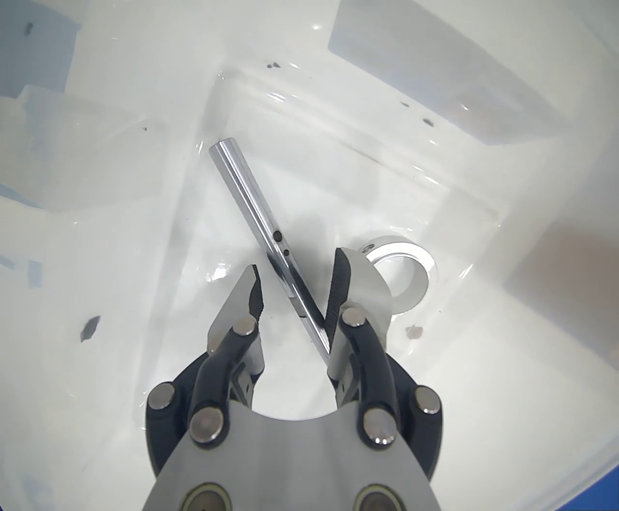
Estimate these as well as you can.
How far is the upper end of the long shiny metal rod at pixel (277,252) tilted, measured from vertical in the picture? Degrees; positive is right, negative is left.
-27
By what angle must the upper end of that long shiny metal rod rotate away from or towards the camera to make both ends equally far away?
turn it away from the camera by 12 degrees
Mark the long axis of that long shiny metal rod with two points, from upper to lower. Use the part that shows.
(219,141) and (332,360)
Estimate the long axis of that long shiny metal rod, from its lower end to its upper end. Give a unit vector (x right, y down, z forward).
(-0.42, -0.88, -0.24)
